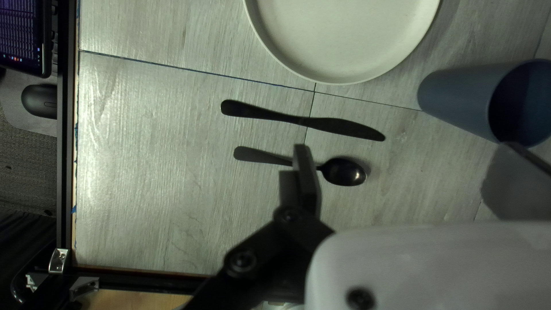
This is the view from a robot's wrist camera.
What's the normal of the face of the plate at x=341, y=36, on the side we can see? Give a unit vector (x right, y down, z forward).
(0.11, 0.24, -0.96)
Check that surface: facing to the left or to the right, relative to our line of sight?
right
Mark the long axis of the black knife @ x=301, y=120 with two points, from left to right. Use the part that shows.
x=220, y=106 and x=385, y=135
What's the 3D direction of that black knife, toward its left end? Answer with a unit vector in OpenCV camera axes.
(-0.98, -0.15, -0.15)
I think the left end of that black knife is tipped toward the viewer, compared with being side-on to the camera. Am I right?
yep
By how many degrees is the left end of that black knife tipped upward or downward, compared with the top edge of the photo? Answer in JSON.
{"direction": "up", "degrees": 10}
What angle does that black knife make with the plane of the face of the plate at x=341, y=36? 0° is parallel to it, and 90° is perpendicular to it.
0°
